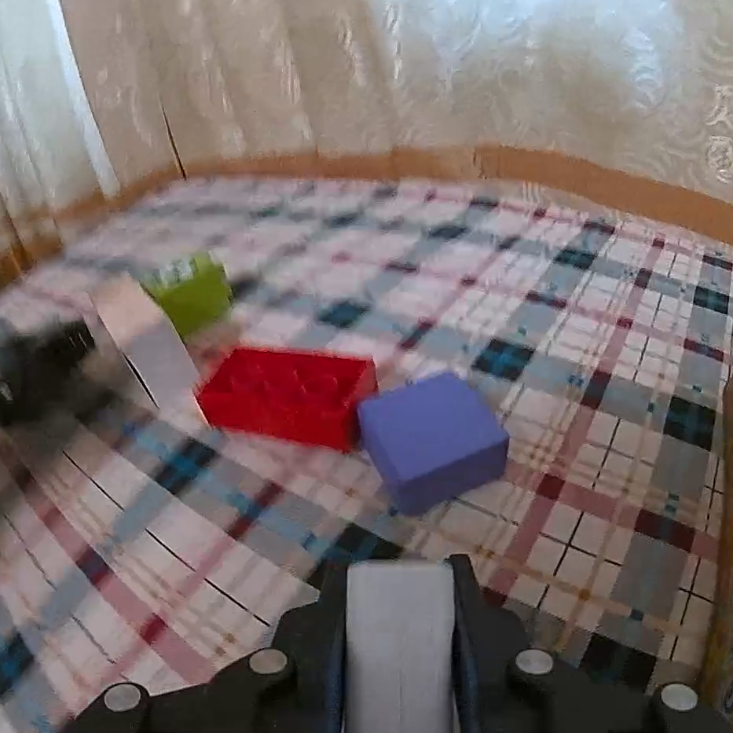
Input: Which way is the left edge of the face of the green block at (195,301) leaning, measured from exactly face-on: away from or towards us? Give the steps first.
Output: Normal (right, down, forward): [0.65, 0.28, -0.70]
Result: Towards.
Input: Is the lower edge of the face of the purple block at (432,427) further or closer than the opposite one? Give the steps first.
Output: Normal (right, down, forward): [-0.13, -0.77, -0.63]
Result: Closer.
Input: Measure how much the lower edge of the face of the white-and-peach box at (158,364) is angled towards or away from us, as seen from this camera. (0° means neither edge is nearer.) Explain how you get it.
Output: Normal (right, down, forward): [0.61, 0.41, -0.68]
Result: Away by 24 degrees.
